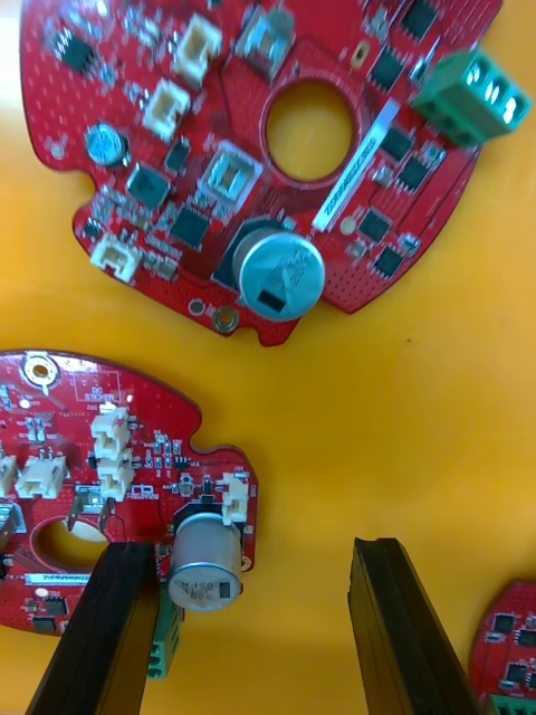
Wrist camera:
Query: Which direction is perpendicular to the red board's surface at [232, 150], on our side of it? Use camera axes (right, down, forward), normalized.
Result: [0.20, 0.36, -0.91]
